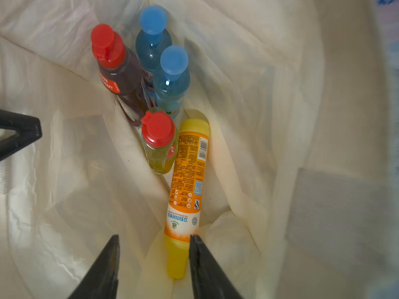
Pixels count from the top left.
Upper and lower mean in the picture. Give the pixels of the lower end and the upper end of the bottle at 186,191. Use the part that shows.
171,277 and 197,119

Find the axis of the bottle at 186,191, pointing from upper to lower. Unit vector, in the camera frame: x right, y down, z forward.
x=-0.16, y=0.98, z=-0.14

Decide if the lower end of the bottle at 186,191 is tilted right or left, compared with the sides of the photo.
Left

